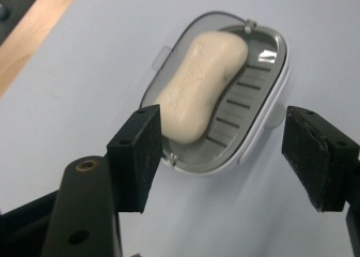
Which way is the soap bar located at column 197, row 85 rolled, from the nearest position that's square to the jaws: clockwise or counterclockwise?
Clockwise.

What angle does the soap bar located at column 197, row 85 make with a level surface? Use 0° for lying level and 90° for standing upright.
2°.

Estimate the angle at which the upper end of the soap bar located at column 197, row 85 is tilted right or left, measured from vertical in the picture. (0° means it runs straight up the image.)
Right by 31°.

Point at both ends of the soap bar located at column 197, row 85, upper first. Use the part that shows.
column 230, row 31 and column 167, row 137

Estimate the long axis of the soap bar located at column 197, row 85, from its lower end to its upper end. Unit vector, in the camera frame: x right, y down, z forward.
x=0.51, y=-0.86, z=0.04

